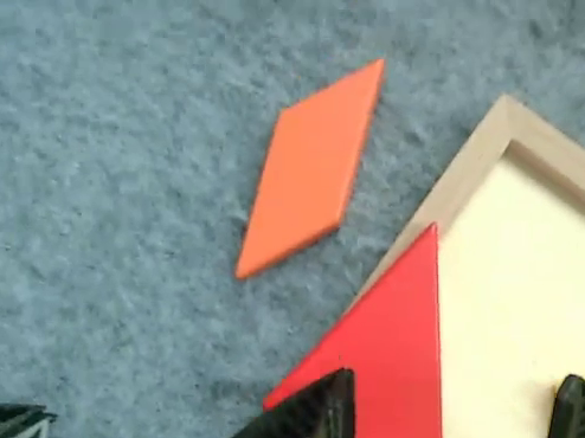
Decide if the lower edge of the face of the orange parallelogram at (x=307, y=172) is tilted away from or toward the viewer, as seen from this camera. toward
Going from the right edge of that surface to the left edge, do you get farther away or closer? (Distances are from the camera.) farther away
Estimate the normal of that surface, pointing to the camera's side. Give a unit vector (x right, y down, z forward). [-0.20, -0.13, -0.97]
